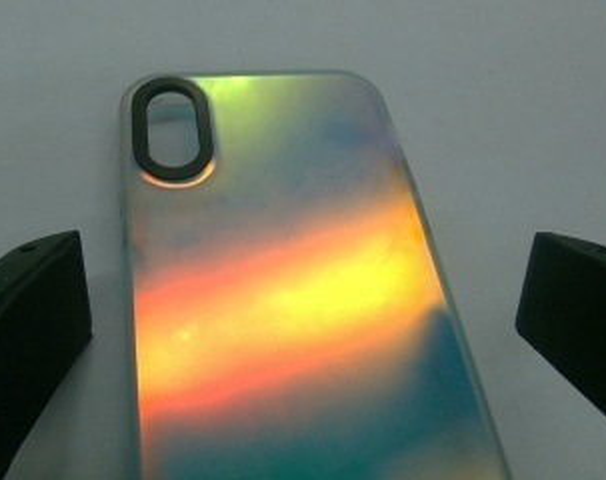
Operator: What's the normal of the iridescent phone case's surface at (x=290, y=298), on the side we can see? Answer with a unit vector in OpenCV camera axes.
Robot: (0.22, -0.40, -0.89)
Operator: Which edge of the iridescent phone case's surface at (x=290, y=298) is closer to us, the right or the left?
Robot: The left edge.
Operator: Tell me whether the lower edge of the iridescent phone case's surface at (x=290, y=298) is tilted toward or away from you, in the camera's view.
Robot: Toward me.
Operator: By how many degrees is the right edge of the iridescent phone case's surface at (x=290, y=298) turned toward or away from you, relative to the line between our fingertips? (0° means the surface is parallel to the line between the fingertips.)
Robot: Away from me by 7°.
